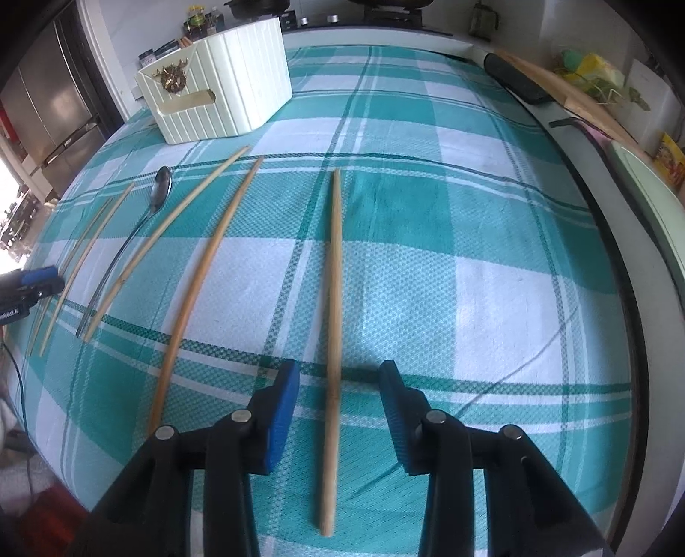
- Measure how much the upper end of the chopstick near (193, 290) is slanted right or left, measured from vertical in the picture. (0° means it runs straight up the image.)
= 22° right.
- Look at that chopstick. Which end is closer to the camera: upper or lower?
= Lower.
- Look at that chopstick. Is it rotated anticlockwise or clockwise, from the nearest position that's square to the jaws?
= Clockwise.
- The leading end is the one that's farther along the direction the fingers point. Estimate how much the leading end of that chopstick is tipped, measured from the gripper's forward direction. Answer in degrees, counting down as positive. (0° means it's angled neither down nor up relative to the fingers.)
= -51
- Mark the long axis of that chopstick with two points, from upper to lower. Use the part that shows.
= (262, 156) and (152, 435)
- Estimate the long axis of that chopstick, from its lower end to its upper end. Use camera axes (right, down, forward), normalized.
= (0.18, -0.87, 0.47)
